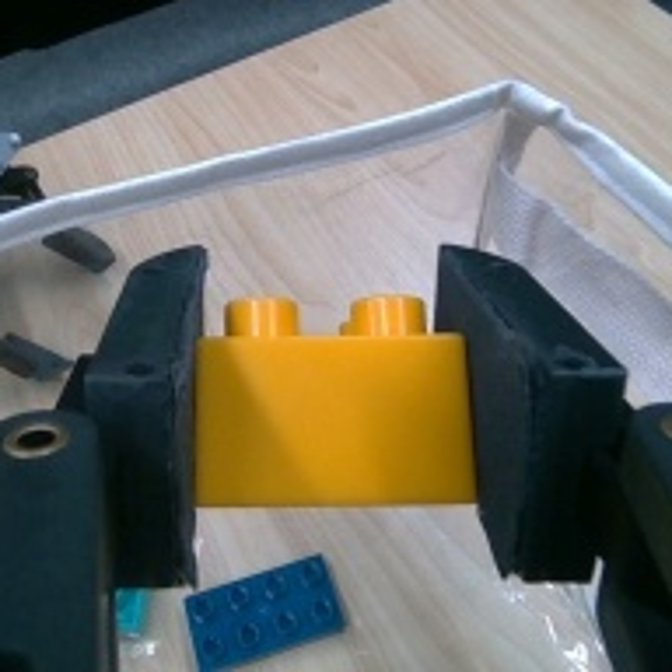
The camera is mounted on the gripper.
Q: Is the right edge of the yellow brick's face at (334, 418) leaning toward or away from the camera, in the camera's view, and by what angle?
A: 6° away.
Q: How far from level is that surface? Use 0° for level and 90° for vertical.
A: 29°.
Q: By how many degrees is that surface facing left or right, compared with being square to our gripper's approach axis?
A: 0°.
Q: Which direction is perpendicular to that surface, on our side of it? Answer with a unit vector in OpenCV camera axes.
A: x=0.10, y=-0.06, z=-0.99
